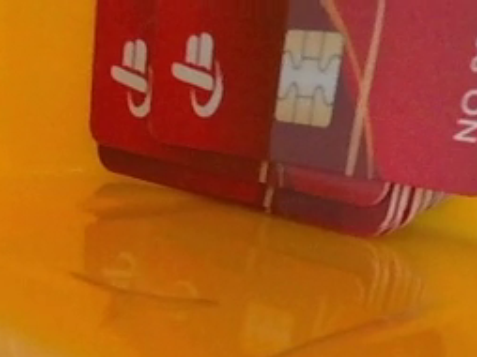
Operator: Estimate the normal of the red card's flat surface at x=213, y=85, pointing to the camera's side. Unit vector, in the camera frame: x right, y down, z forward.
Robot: x=-0.56, y=0.03, z=-0.83
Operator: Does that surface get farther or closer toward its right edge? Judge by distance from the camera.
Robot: closer
